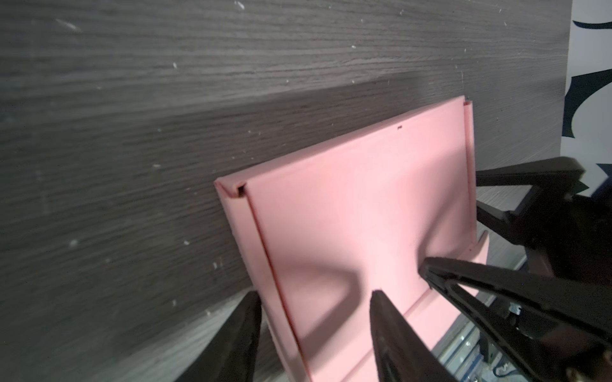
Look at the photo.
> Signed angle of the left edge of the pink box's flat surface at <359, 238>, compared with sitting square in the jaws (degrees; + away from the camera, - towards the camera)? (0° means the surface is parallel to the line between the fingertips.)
-31
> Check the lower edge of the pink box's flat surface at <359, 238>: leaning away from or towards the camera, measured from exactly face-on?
away from the camera
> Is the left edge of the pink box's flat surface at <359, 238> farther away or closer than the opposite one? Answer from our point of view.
closer
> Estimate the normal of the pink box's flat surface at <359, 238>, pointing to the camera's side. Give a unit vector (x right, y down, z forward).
x=0.49, y=0.12, z=-0.87
